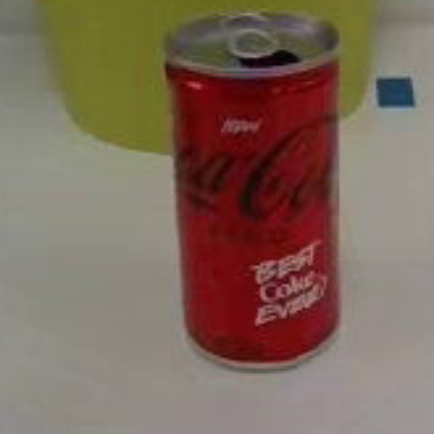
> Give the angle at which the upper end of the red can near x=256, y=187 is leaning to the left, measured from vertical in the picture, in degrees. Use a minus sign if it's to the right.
2
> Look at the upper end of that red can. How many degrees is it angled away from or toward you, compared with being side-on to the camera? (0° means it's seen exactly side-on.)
Toward by 28 degrees
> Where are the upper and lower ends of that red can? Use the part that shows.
x=249, y=13 and x=264, y=366
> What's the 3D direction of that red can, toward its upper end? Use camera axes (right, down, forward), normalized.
[-0.06, -0.88, -0.48]
